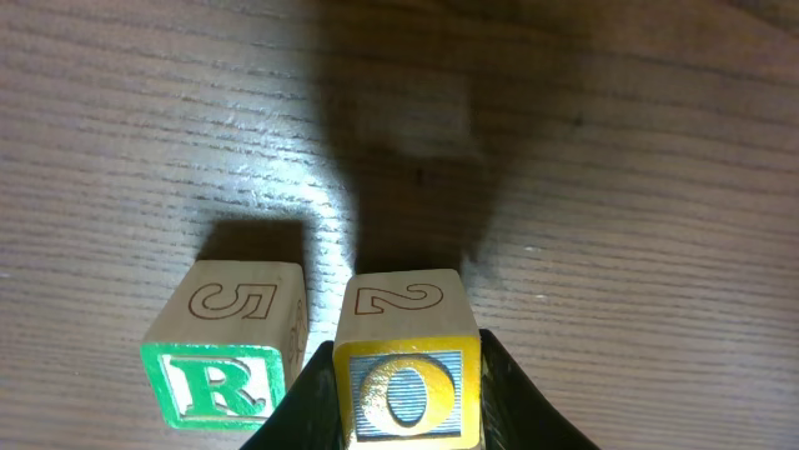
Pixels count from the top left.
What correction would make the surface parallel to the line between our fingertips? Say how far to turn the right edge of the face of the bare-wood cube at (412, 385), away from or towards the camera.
turn it 3 deg towards the camera
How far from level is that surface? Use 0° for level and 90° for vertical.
15 deg
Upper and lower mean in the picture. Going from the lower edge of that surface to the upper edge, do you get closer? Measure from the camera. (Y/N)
Y
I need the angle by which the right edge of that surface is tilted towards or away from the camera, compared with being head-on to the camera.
6 deg away
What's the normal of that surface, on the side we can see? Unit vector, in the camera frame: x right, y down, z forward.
(0.05, 0.26, -0.96)
